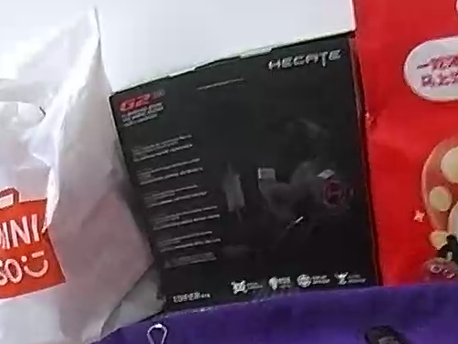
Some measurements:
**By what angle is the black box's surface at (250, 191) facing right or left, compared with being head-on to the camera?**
20° left

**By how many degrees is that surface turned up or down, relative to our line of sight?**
18° down

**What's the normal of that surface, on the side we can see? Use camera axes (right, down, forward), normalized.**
[-0.35, 0.26, -0.90]

